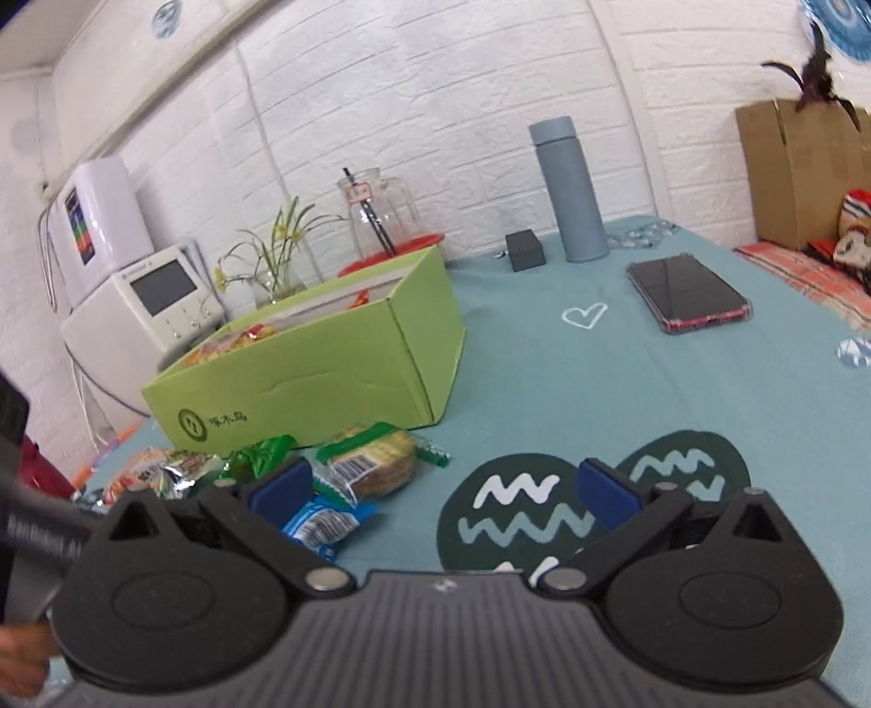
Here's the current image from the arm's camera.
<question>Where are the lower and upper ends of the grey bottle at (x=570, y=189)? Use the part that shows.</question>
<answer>(x=590, y=260) and (x=546, y=120)</answer>
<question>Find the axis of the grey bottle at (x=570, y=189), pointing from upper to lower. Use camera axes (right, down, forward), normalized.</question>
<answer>[0.35, 0.87, 0.34]</answer>
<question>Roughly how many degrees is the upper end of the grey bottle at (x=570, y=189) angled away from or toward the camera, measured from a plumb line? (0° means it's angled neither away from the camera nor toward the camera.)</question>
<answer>Away by 2 degrees</answer>
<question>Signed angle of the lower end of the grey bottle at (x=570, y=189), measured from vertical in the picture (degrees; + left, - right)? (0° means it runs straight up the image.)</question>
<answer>-17</answer>
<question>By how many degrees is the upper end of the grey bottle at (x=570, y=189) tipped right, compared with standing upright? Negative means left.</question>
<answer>-2</answer>
